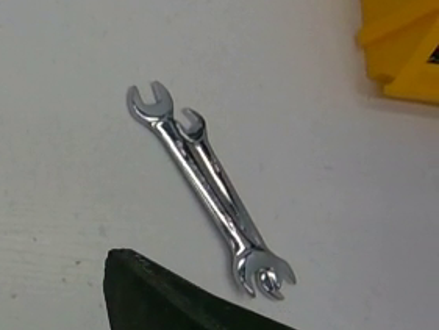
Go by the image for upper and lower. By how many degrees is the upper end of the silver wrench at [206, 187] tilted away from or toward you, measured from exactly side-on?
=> Toward by 7°.
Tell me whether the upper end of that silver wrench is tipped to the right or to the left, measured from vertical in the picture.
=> Left.
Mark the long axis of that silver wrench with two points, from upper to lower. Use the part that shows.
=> [137, 83] and [280, 299]
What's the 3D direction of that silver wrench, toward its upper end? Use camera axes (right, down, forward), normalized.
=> (-0.52, -0.85, -0.11)
